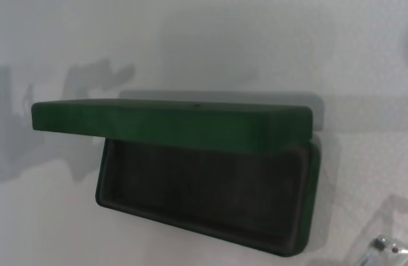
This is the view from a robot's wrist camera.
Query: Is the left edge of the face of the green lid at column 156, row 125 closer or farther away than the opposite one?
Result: Farther away.
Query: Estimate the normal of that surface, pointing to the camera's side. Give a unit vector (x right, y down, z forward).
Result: [-0.55, -0.07, -0.83]
